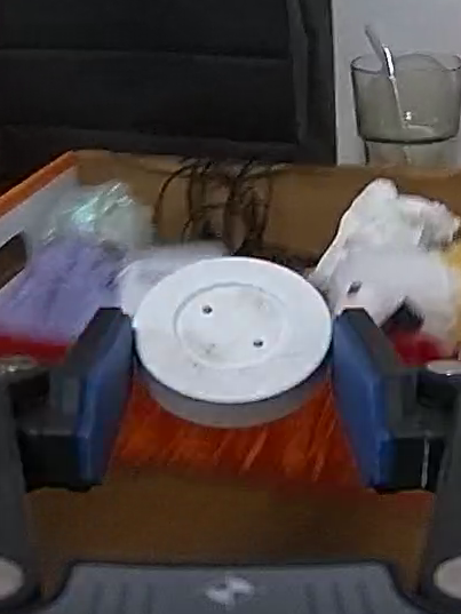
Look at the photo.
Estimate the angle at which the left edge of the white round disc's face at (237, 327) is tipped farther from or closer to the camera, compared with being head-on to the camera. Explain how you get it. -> Normal (right, down, forward): (-0.03, -0.70, -0.71)
Result: 2 degrees farther
